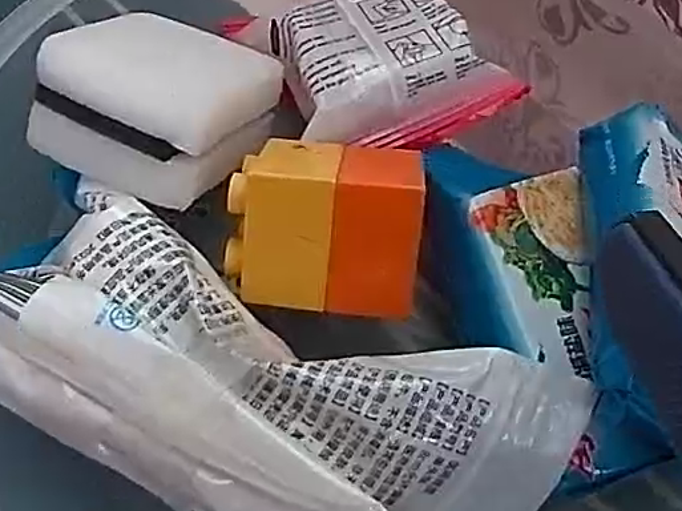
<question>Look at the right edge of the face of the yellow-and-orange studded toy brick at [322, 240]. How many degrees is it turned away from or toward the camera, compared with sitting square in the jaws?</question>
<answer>Toward the camera by 8 degrees.</answer>
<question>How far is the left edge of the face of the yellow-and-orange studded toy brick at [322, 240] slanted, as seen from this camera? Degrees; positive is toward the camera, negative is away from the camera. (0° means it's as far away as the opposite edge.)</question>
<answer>-4</answer>
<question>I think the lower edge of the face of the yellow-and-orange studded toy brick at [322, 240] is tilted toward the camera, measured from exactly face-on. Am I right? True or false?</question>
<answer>False.</answer>
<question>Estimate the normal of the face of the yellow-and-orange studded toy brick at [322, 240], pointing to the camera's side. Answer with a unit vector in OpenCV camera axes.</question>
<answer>x=-0.04, y=0.33, z=-0.94</answer>
